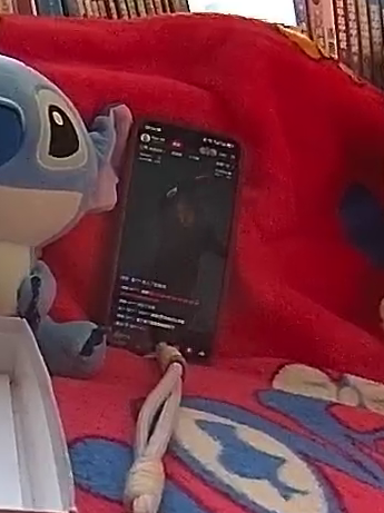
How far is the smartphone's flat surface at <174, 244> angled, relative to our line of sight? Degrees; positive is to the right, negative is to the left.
7
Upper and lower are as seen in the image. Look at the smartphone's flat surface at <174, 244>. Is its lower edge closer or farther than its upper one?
Closer
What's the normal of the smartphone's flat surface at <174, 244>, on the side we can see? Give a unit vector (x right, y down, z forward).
(0.14, -0.15, -0.98)
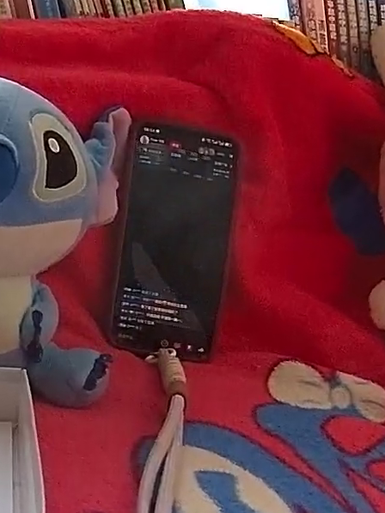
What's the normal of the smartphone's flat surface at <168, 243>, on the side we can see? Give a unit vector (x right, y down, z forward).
(0.16, 0.01, -0.99)
